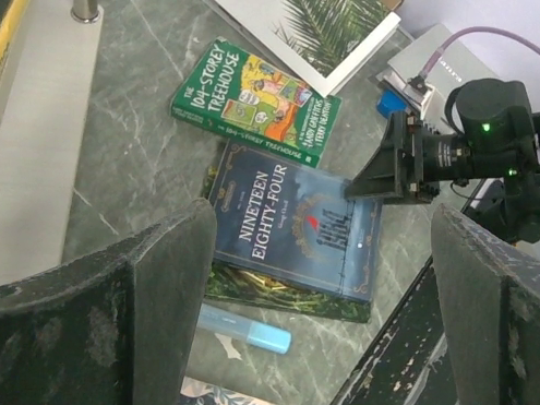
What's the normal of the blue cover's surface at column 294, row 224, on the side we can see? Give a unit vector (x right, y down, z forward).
(0.26, -0.37, -0.89)
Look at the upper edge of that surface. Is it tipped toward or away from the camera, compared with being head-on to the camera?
Away from the camera
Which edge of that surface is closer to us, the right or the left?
The left edge
